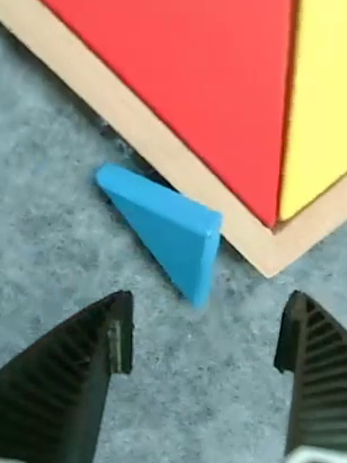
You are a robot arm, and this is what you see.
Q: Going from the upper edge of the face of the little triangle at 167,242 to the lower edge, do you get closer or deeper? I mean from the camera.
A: Deeper.
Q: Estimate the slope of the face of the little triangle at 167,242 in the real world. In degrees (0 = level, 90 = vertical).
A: 35 degrees.
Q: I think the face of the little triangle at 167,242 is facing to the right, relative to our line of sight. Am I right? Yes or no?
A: No.
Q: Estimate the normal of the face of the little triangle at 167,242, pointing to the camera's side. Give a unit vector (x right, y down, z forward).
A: (-0.48, 0.60, -0.64)
